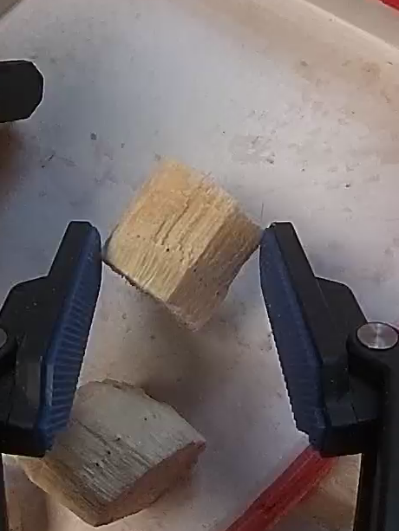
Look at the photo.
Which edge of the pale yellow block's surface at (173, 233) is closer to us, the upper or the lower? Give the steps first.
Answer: Normal (right, down, forward): (-0.24, -0.27, -0.93)
Result: Lower
